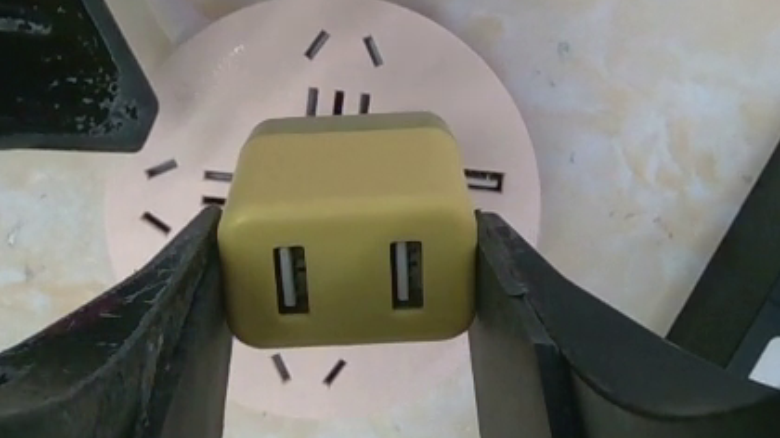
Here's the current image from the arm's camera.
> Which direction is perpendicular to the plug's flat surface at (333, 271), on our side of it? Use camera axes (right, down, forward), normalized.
[0.02, 0.27, -0.96]
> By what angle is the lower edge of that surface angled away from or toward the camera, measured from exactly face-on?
19° away from the camera.
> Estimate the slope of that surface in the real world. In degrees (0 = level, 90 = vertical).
4°.
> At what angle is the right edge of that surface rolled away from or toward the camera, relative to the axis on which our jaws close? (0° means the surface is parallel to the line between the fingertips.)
0°.
